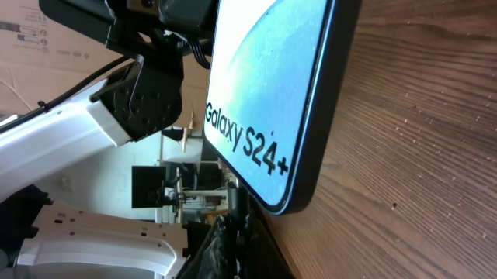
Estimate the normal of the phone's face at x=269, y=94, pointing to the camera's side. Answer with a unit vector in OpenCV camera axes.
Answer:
[-0.89, -0.01, -0.46]
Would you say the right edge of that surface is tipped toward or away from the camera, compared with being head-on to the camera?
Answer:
toward the camera
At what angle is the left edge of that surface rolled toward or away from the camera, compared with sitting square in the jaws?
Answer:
away from the camera by 63 degrees
